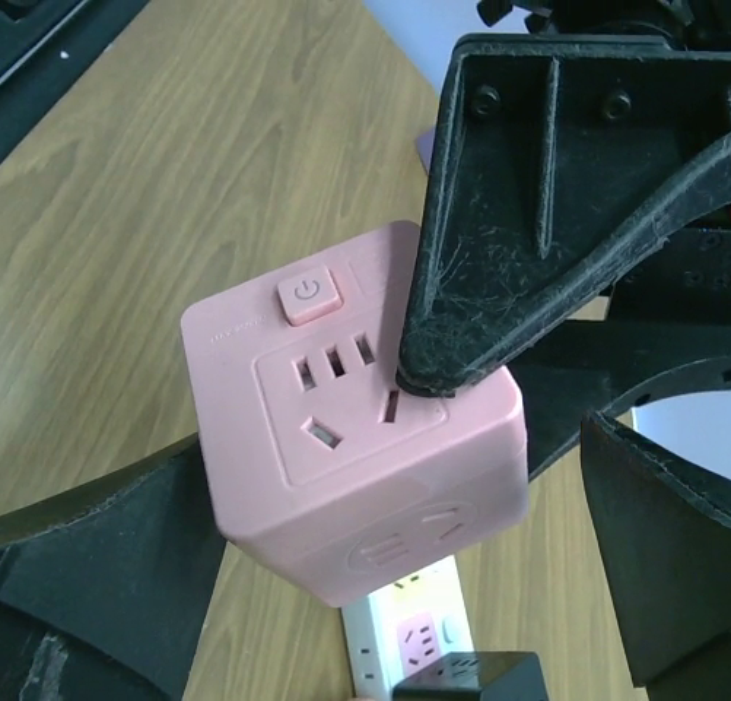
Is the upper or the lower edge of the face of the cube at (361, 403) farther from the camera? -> upper
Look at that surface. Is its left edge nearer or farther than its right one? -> farther
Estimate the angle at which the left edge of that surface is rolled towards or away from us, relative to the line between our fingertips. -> away by 5 degrees
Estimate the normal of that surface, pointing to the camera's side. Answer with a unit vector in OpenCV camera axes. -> [-0.19, -0.50, -0.84]
